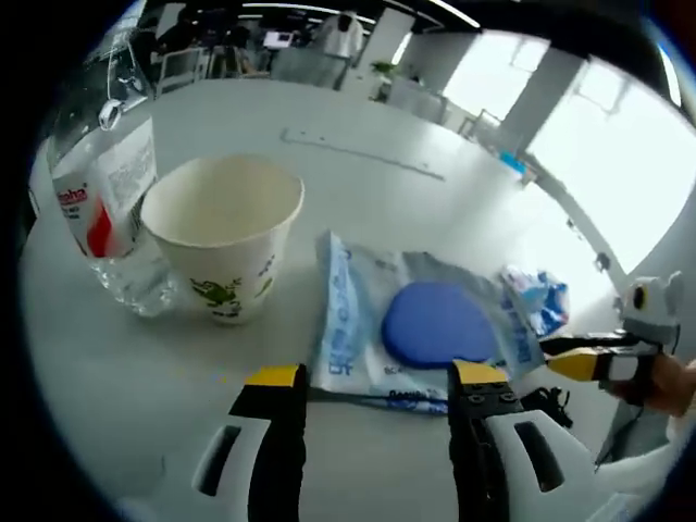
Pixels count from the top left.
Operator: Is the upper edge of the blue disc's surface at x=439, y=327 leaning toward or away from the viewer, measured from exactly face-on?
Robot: away
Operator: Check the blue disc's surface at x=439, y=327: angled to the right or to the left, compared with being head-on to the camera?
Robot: right
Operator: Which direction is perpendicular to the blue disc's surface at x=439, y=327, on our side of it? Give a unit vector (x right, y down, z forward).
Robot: x=0.29, y=-0.59, z=-0.75
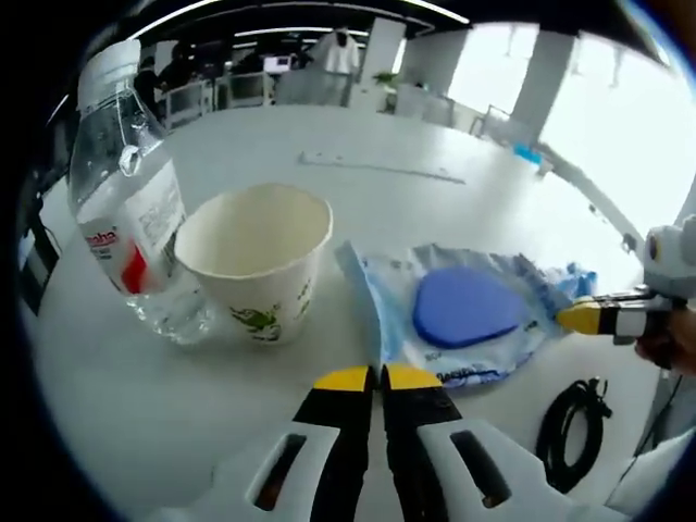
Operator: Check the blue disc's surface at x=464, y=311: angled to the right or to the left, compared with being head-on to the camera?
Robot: right
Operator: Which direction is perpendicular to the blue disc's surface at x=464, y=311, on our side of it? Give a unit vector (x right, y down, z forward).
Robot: x=0.12, y=-0.65, z=-0.75
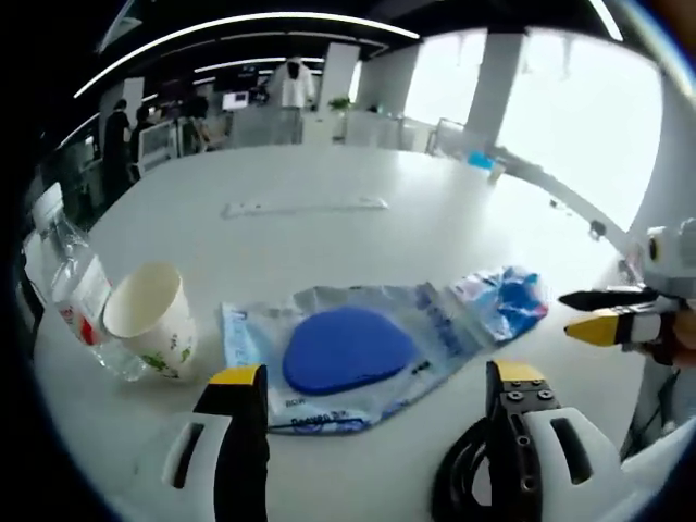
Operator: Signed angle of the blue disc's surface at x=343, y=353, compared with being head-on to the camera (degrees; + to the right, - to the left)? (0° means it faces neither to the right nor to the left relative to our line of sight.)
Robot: 6
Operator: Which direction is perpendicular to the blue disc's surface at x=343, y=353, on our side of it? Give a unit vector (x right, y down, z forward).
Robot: x=0.13, y=-0.75, z=-0.65
